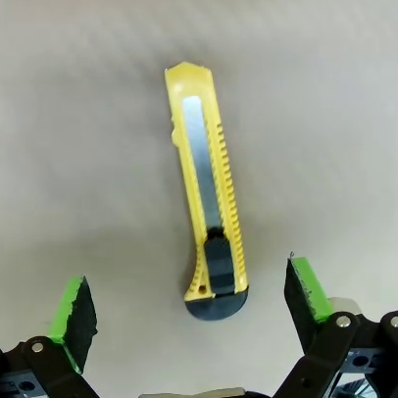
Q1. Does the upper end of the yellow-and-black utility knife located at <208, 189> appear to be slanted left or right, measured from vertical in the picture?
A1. left

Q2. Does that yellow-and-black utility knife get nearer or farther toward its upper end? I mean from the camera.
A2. nearer

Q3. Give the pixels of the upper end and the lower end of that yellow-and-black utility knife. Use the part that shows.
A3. <183, 62> and <230, 317>

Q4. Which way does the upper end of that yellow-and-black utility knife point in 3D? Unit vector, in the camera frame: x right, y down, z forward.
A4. x=-0.18, y=-0.93, z=-0.31

